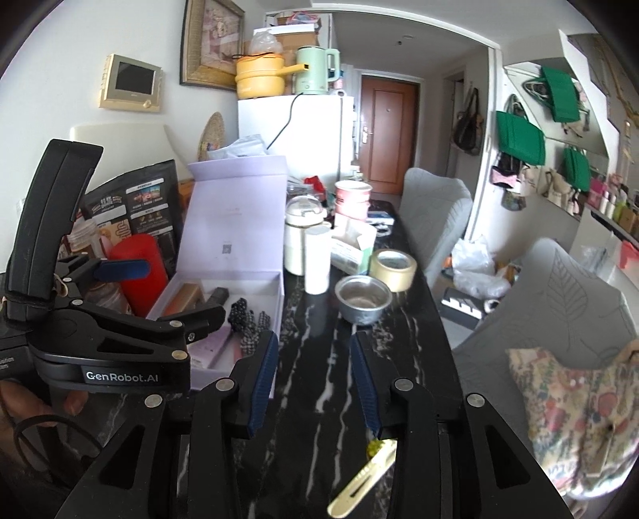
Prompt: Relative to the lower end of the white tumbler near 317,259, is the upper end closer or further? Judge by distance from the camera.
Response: closer

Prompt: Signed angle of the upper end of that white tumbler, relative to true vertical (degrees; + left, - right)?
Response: 2

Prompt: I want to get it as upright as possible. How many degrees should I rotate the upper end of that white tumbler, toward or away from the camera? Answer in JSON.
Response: {"turn": "toward", "degrees": 2}

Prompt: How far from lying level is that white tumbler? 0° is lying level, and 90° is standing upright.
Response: 88 degrees

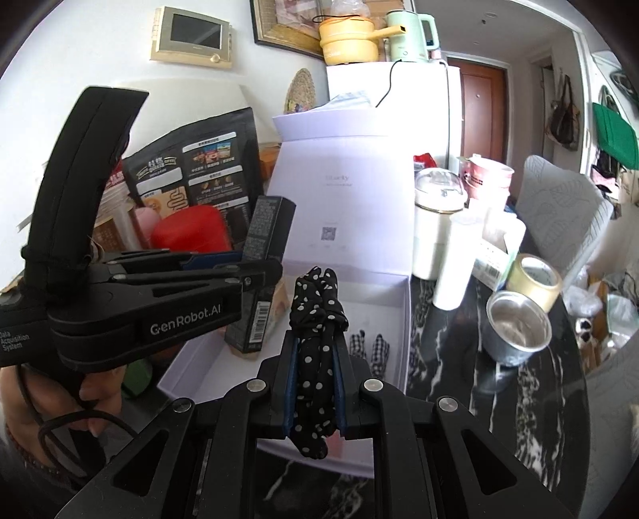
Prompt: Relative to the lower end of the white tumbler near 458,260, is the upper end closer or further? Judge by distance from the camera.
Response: closer

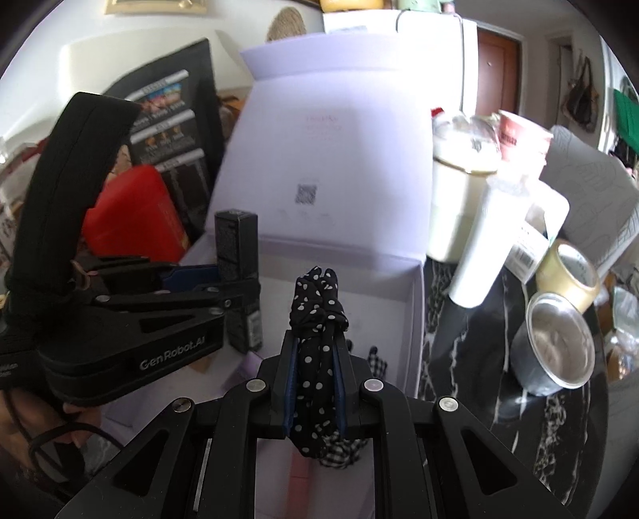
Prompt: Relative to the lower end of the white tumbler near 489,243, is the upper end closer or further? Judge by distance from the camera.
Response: closer

